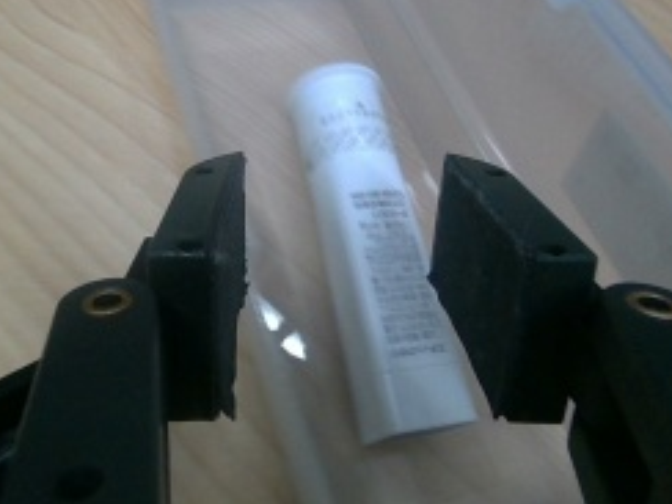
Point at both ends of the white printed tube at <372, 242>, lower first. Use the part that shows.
<419, 433> and <328, 65>
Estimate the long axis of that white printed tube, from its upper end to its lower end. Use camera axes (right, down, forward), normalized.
[0.19, 0.91, -0.36]
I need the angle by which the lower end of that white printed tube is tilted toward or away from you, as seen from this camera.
toward me by 23 deg
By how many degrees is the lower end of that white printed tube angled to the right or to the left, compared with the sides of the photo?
to the right by 14 deg
